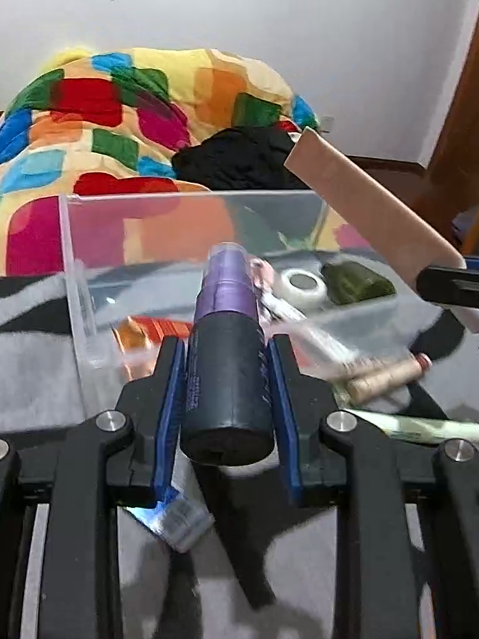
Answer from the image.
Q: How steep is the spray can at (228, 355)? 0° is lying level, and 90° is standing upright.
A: 1°
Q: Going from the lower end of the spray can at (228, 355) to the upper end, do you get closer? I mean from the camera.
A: no
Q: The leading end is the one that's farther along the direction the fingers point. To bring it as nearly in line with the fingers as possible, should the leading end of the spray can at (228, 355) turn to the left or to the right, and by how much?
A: 0°
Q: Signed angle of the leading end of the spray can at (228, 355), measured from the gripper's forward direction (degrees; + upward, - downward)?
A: 18
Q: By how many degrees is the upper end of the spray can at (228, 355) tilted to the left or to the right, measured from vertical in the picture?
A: 1° to the left
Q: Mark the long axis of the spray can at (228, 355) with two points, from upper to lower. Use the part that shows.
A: (227, 243) and (230, 466)
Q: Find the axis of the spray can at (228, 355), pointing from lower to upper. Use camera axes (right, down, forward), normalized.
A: (-0.03, -0.69, 0.73)
